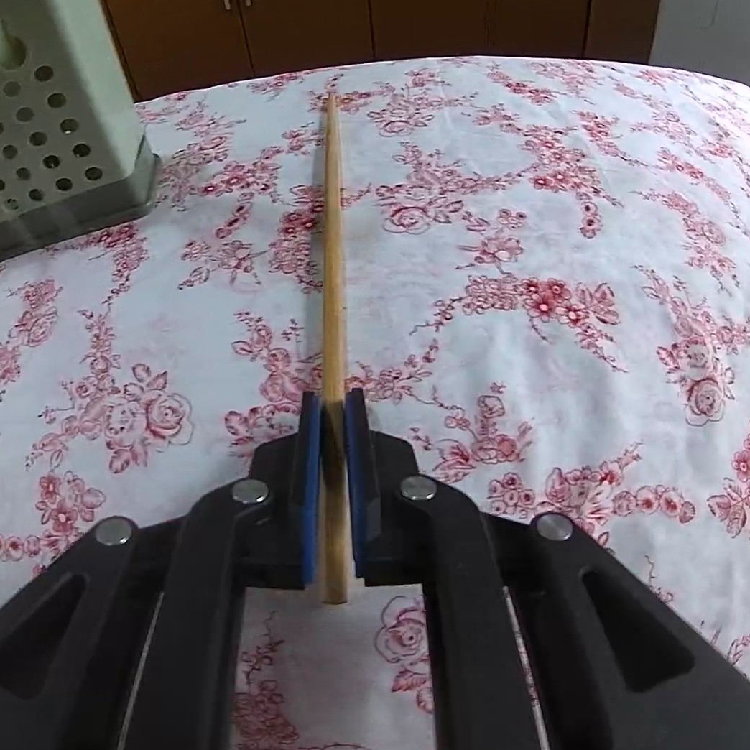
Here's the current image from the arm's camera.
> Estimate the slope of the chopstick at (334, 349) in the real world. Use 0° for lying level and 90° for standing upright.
0 degrees
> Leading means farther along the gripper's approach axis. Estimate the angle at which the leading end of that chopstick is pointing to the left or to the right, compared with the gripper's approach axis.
0 degrees
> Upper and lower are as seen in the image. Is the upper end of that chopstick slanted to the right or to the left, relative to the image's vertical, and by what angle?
to the left by 1 degree
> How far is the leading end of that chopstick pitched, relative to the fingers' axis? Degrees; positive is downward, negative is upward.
-36
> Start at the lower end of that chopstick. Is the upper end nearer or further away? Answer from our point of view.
further away
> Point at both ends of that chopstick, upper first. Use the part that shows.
(331, 92) and (336, 603)
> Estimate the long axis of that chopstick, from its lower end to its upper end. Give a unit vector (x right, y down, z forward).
[-0.06, -0.88, 0.48]
